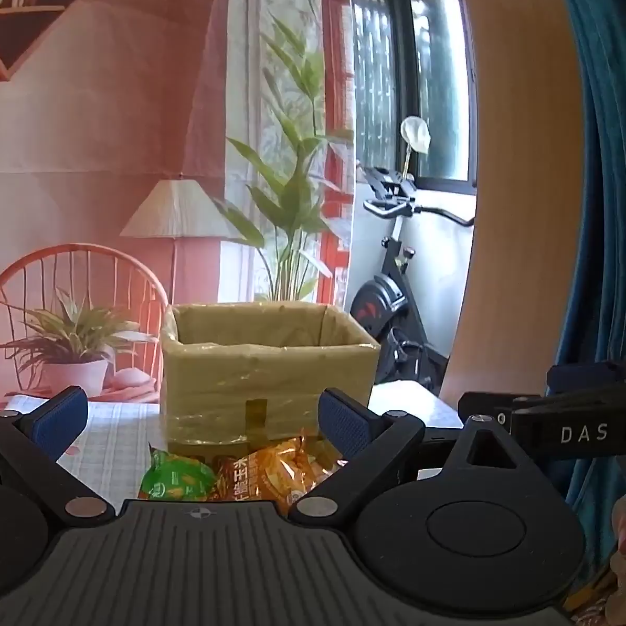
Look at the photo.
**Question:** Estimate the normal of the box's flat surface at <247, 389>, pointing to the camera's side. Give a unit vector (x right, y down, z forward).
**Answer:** [0.31, 0.31, -0.90]

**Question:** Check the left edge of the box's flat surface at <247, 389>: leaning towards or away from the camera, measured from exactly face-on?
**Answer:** towards

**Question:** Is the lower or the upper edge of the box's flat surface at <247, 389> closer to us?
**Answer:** upper

